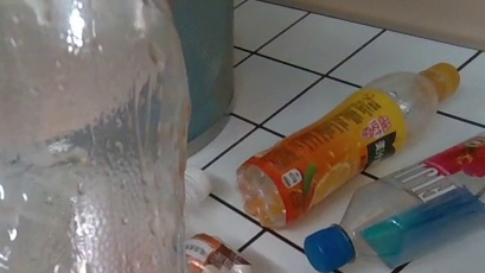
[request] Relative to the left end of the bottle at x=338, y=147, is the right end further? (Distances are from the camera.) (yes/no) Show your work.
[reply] Ends: right x=456, y=68; left x=245, y=209
Axis, left to right (right, down, forward): (0.74, -0.45, 0.49)
Result: Yes.
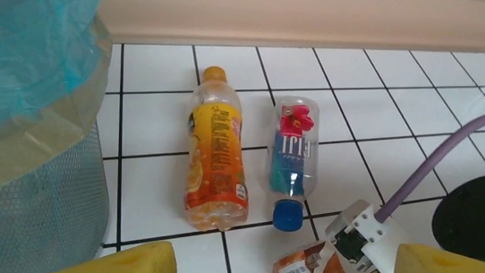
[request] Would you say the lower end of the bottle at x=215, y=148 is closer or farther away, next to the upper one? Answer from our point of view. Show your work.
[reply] Ends: lower x=218, y=231; upper x=213, y=66
Axis, upper to lower (right, down, forward): (0.07, 0.80, -0.60)
Result: Closer.
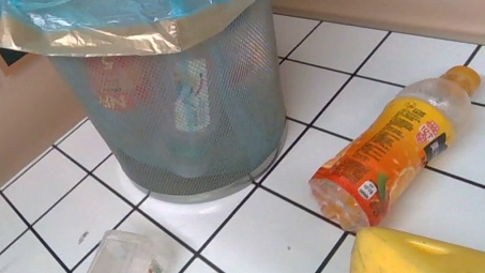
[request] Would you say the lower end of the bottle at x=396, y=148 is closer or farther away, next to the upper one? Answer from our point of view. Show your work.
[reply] Ends: lower x=331, y=221; upper x=468, y=67
Axis, upper to lower (right, down, forward): (-0.66, 0.63, -0.41)
Result: Closer.
